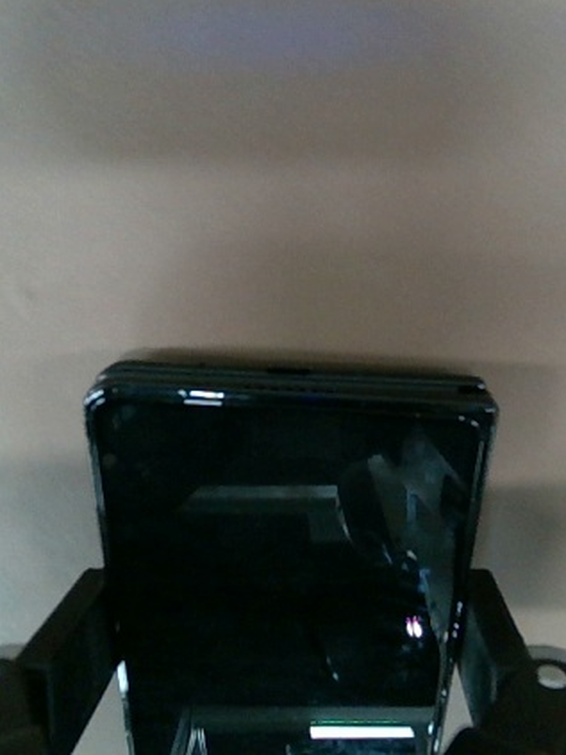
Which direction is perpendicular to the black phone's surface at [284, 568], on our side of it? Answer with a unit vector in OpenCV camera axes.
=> [-0.07, 0.43, -0.90]
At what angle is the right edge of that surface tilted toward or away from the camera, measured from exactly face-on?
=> Toward by 5 degrees
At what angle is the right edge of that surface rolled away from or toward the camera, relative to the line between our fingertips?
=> Toward by 1 degree
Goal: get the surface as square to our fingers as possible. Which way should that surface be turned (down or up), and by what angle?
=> Turn it up by 17 degrees
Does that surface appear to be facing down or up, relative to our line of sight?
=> Down
